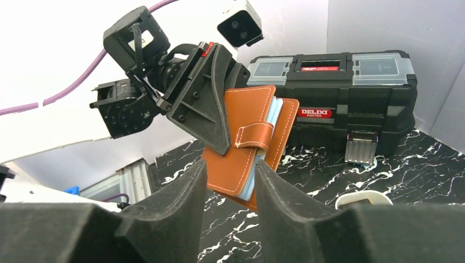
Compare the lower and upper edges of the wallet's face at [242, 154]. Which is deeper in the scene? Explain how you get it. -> Normal (right, down, forward): (-0.65, -0.39, -0.65)
Result: upper
